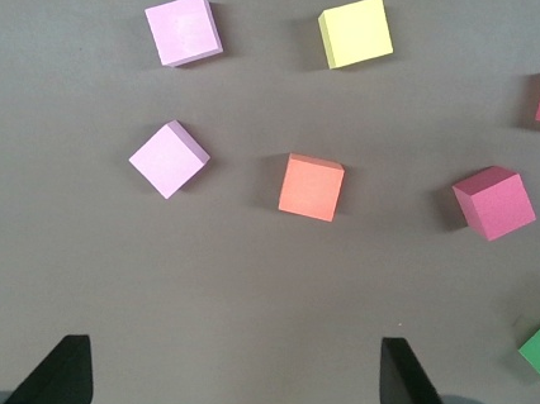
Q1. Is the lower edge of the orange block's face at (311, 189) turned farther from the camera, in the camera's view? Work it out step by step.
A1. Normal (right, down, forward): [-0.01, 0.24, -0.97]
Result: yes

